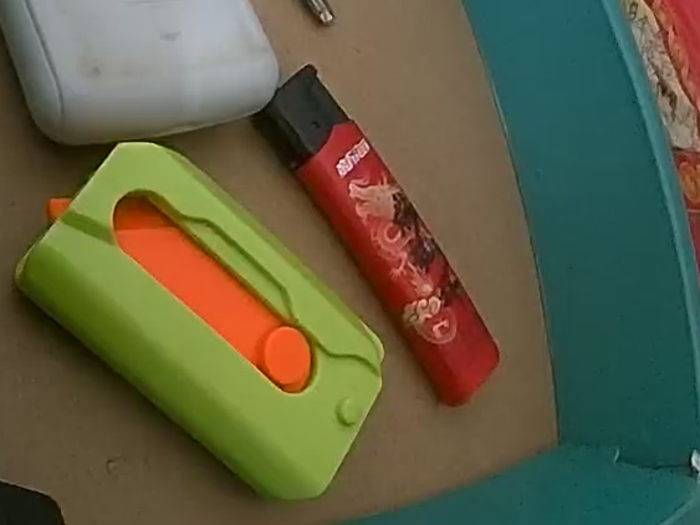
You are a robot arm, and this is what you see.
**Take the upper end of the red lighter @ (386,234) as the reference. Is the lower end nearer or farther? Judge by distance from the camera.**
Farther

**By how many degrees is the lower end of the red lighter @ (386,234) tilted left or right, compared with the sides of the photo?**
33° right

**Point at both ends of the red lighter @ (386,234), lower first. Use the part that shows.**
(478,392) and (281,84)

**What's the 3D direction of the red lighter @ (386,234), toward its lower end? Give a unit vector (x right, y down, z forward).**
x=0.56, y=0.81, z=0.17

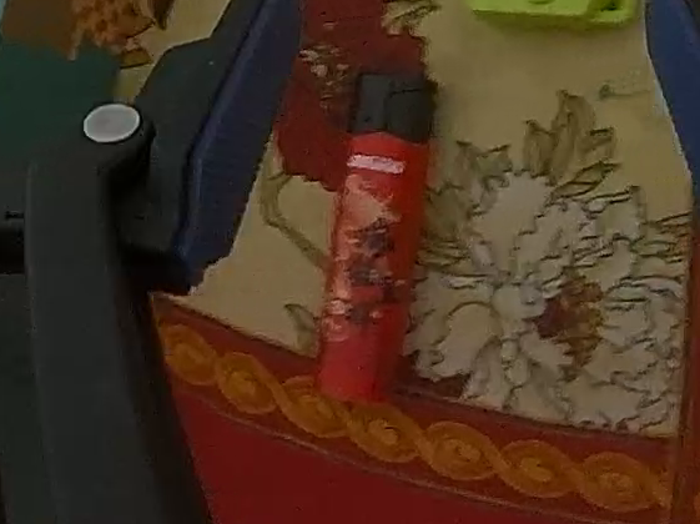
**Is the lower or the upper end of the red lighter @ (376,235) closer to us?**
Upper

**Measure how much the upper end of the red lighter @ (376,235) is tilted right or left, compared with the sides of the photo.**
7° right

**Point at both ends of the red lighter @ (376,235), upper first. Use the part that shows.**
(398,63) and (355,403)

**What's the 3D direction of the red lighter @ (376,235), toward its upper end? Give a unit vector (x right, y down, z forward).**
x=0.13, y=-0.97, z=-0.18

